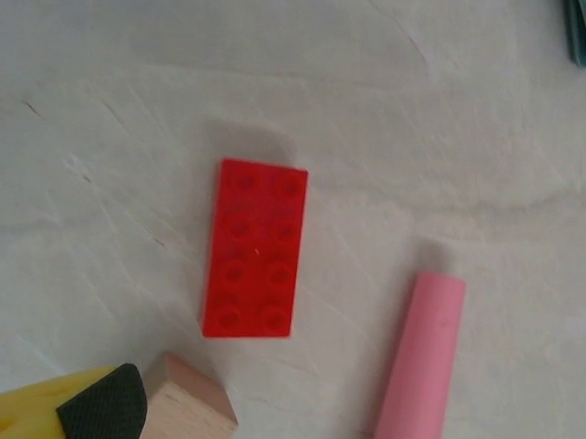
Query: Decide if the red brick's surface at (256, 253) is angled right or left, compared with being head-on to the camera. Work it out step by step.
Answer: Normal (right, down, forward): x=0.28, y=0.06, z=-0.96
Result: right
